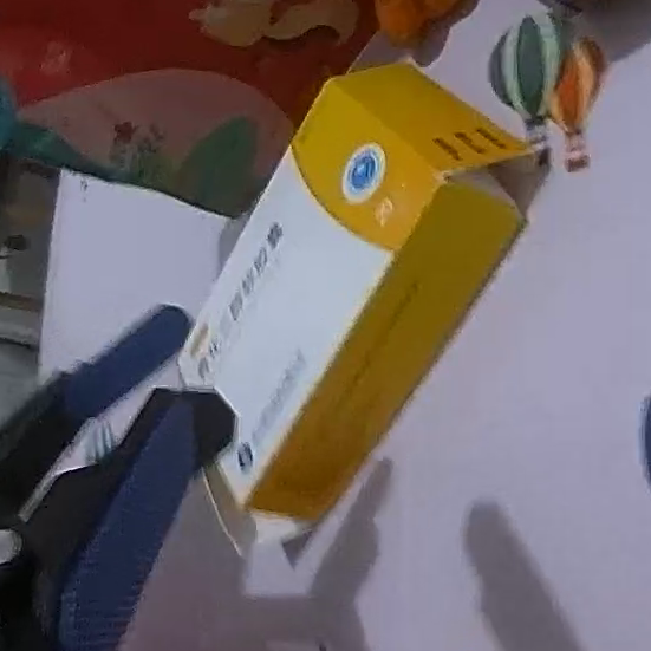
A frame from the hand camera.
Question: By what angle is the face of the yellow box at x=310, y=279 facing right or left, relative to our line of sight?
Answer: Left by 54 degrees.

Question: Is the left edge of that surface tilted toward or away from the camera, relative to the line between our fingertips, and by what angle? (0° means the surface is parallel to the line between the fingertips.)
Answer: Away by 45 degrees.

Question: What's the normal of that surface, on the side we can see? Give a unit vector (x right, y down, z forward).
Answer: x=-0.78, y=-0.14, z=-0.61

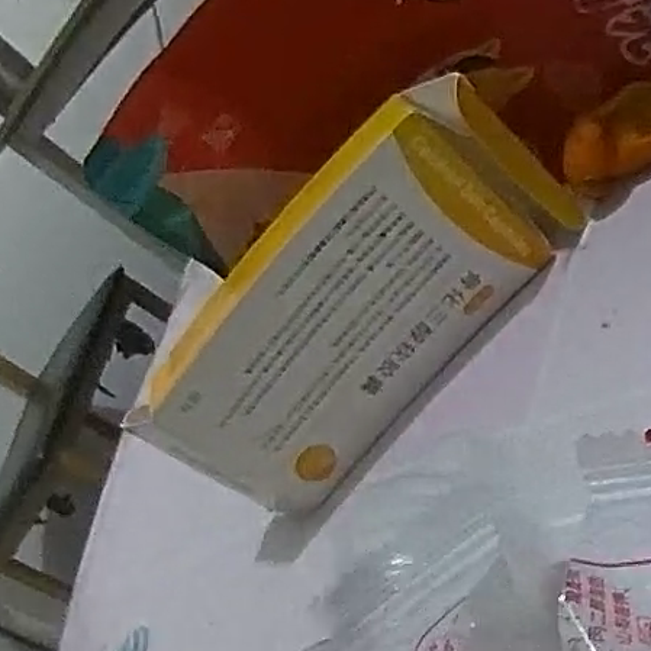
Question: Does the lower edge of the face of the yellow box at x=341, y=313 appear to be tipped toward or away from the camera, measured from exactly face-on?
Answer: Away.

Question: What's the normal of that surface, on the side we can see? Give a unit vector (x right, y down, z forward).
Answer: x=0.17, y=0.42, z=-0.89

